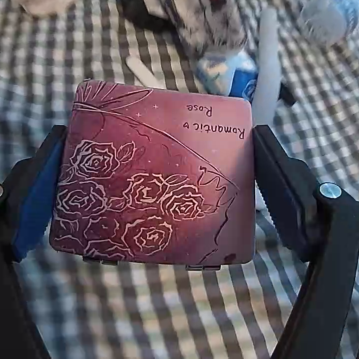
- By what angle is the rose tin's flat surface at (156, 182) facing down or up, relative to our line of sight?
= 11 deg up.
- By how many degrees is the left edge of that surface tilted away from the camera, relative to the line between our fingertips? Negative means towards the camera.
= -2
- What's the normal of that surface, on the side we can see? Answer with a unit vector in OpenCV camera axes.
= (0.10, -0.20, -0.98)
